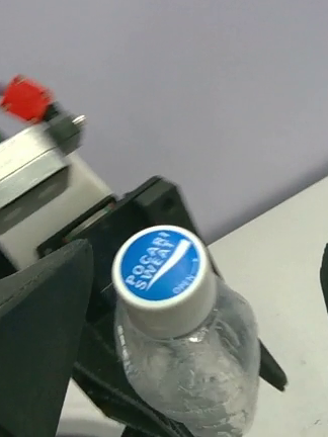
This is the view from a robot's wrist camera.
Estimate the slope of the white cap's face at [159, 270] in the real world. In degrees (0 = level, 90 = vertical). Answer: 15°
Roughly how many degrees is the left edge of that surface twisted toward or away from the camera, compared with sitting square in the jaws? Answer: 4° away
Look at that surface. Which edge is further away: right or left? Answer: left
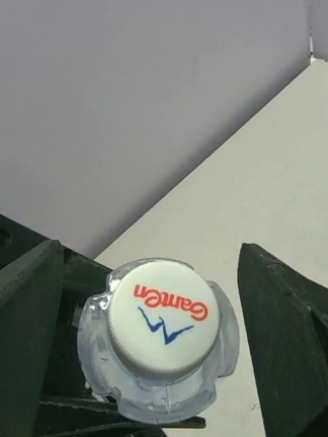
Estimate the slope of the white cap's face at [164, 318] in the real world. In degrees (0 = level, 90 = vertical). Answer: 25°
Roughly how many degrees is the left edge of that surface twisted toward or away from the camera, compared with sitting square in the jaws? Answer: 3° toward
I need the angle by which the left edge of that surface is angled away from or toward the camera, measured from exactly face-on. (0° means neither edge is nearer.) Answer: 4° toward
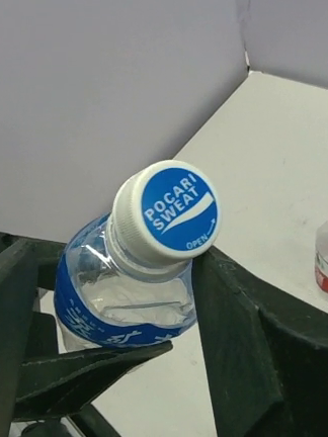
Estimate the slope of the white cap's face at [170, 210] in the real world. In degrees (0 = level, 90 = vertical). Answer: 40°
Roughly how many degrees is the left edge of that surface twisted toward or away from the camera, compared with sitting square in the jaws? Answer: 12° toward
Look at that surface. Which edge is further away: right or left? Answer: right
